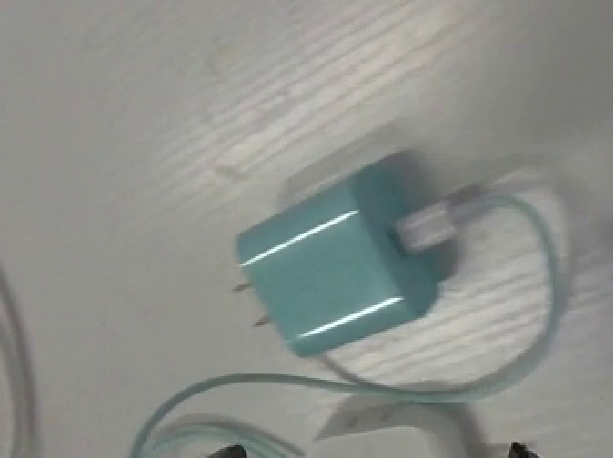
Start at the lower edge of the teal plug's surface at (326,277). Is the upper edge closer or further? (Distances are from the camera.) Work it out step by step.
Normal (right, down, forward): [-0.42, 0.32, -0.85]
Result: Closer.
